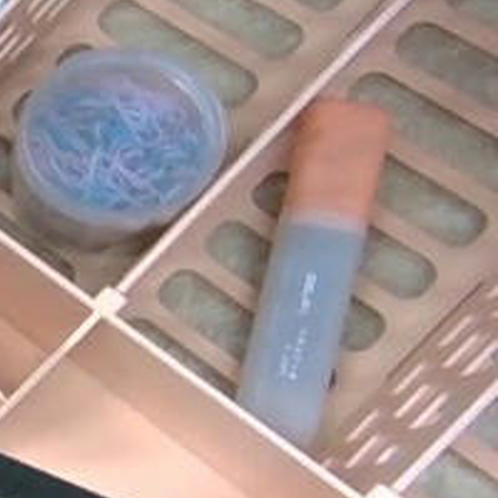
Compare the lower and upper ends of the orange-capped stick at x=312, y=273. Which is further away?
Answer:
upper
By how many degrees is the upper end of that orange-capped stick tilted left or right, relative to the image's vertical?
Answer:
14° right
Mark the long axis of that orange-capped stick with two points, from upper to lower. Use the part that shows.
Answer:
x=354, y=101 and x=271, y=440
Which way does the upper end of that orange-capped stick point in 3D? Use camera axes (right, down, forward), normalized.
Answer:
x=0.19, y=-0.95, z=0.26
